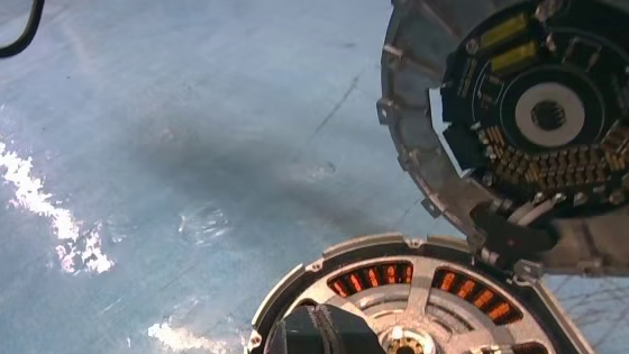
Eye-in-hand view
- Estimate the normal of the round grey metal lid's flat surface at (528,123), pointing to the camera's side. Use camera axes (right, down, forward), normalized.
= [-0.65, 0.51, -0.56]
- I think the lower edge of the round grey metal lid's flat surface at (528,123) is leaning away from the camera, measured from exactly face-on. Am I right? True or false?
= true
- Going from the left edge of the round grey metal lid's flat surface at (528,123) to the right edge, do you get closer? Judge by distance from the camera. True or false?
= true
